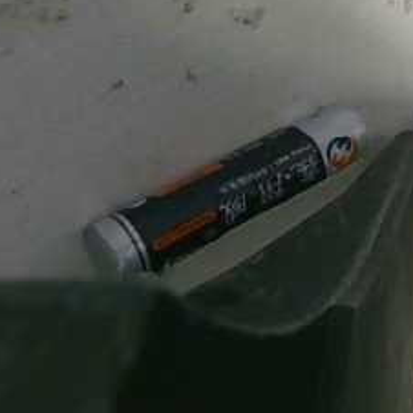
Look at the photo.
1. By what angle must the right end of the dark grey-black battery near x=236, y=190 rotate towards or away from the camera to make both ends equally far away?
Turn it towards the camera by 29°
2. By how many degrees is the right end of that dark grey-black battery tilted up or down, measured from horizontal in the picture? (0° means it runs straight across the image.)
Up by 29°
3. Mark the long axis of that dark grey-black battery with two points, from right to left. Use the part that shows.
x=362, y=121 and x=94, y=267
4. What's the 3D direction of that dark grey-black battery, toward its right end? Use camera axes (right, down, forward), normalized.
[0.79, -0.43, 0.43]
